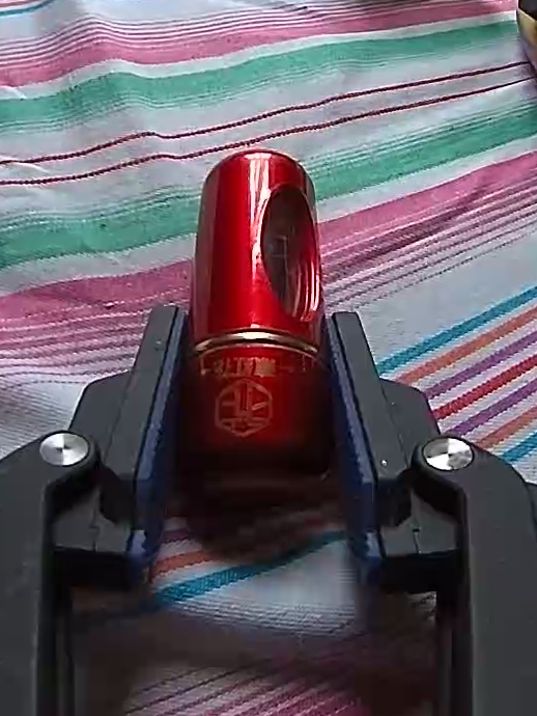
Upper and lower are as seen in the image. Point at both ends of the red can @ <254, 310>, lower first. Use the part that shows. <247, 468> and <260, 150>
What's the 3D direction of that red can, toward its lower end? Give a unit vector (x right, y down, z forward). (-0.02, 0.92, -0.40)
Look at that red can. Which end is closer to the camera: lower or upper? lower
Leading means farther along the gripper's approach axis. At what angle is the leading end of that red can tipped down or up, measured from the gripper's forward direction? up by 34°
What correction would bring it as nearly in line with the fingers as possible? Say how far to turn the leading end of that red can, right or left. turn it left by 3°
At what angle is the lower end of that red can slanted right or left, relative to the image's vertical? left by 2°
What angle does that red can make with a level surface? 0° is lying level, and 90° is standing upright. 4°
